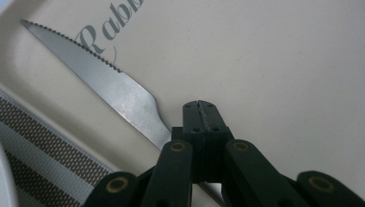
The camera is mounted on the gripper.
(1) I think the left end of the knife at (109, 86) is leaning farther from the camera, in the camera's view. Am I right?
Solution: Yes
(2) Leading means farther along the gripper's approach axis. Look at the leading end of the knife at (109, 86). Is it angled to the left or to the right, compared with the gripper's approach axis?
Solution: Left
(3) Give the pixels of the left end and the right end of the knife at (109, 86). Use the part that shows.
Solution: (27, 16) and (171, 137)
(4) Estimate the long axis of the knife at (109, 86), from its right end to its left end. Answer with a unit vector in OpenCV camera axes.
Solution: (-0.77, -0.63, 0.07)
